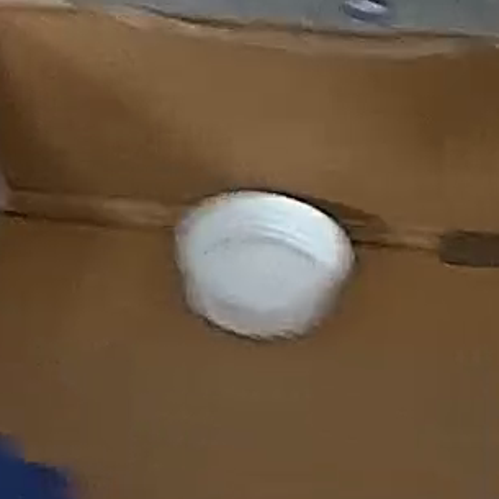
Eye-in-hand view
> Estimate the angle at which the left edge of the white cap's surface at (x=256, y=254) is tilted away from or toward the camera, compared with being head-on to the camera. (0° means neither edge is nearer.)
Toward by 1°
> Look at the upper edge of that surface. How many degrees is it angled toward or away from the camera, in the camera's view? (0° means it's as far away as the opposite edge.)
Away by 36°
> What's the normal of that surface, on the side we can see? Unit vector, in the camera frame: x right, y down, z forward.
x=0.01, y=-0.59, z=-0.81
